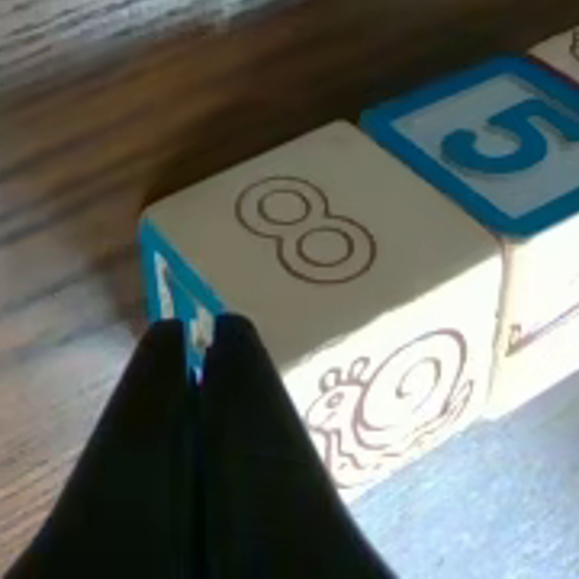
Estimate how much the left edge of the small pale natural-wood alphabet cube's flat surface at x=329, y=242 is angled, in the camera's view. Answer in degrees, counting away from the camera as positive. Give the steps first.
Normal (right, down, forward): x=0.02, y=-0.67, z=-0.74
Result: -3
